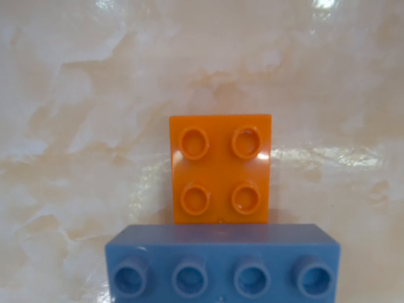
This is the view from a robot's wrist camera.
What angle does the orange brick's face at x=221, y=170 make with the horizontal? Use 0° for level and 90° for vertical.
1 degree
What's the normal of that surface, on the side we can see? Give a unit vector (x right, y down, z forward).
x=-0.04, y=-0.02, z=-1.00
